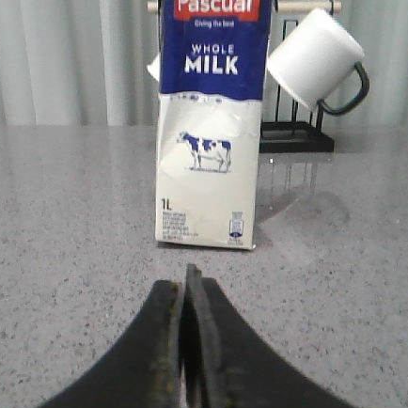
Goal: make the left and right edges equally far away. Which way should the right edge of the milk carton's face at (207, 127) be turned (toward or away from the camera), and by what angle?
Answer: Turn it 8° away from the camera.
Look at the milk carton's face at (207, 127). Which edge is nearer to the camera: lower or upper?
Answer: Upper.
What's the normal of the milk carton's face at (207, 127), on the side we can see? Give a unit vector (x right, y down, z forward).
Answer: (-0.14, 0.33, -0.93)
